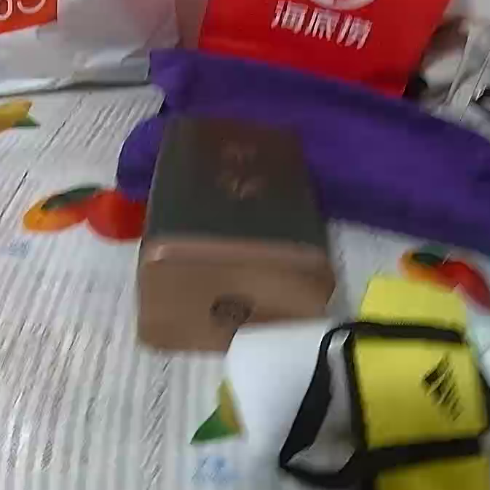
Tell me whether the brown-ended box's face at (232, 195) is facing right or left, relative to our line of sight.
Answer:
right
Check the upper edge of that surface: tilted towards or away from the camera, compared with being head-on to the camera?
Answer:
away
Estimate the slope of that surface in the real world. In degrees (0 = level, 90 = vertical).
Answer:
2°
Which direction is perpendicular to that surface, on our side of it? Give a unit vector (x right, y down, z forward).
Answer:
(0.17, -0.73, -0.66)
